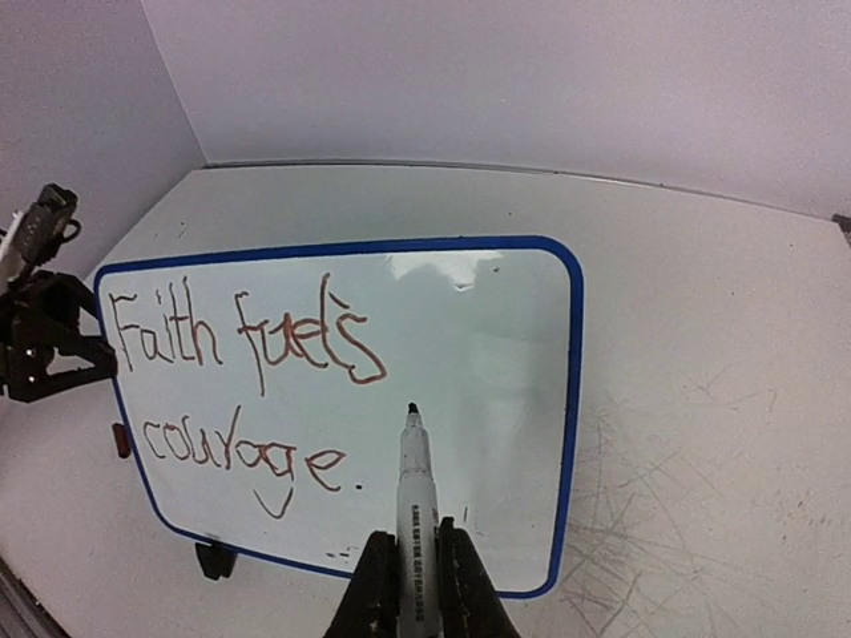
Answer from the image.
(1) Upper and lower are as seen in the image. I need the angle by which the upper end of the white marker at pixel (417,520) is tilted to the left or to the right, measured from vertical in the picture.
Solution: 0 degrees
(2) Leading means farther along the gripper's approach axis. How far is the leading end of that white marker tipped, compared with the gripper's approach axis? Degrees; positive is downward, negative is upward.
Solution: 4
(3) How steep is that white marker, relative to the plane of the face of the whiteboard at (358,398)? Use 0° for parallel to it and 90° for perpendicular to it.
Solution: 78 degrees
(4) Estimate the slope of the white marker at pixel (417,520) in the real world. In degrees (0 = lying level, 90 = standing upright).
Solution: 26 degrees
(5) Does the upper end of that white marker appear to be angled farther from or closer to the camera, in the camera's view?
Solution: farther
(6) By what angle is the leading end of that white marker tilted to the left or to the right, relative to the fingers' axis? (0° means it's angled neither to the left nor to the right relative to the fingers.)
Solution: 0 degrees
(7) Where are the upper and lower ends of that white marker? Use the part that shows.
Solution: (416,403) and (418,637)
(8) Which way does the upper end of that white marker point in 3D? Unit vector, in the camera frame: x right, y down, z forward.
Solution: [-0.02, -0.37, 0.93]
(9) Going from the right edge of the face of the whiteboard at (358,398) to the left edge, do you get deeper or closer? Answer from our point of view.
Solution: deeper
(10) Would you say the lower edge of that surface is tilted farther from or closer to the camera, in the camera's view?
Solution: farther
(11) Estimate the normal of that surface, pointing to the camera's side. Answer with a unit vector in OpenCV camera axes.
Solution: [-0.18, 0.29, -0.94]
